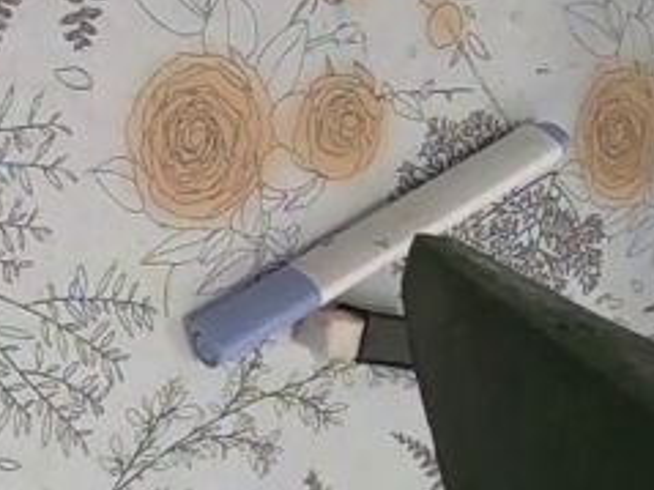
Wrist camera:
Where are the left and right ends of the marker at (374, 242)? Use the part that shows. (194, 350) and (563, 129)
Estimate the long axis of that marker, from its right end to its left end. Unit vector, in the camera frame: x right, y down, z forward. [-0.73, 0.43, -0.53]
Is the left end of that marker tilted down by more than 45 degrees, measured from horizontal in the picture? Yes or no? No.
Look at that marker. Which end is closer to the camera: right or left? The left end.
